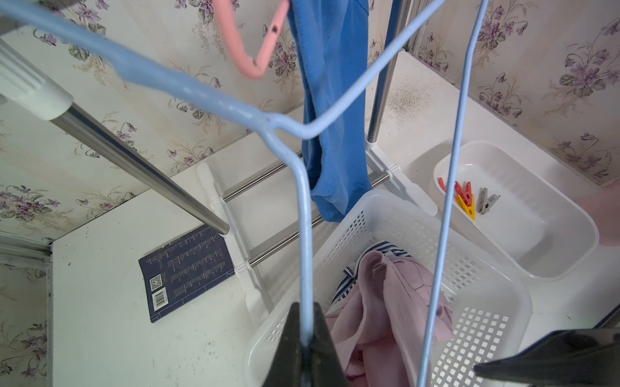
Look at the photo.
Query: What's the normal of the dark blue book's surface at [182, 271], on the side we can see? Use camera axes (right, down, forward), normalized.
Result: (-0.09, -0.40, -0.91)
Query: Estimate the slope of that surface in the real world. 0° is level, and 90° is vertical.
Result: 3°
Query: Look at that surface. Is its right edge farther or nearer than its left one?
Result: nearer
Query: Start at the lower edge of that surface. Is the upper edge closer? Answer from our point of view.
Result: no
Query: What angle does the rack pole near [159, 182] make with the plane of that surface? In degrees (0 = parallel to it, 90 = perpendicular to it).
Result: 86°
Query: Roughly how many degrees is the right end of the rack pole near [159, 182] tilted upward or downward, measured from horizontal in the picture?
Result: 36° down
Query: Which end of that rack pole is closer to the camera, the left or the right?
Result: left
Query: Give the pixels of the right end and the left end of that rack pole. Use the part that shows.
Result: [228, 232] and [62, 110]
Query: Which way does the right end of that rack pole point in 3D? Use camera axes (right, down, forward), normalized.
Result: (0.12, 0.45, 0.88)
